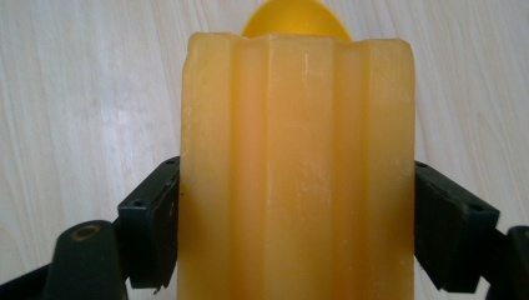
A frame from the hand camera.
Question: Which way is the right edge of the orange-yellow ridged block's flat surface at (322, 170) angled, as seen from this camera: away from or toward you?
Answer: Away.

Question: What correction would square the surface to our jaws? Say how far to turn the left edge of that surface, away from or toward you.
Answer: Turn it 4° away from me.

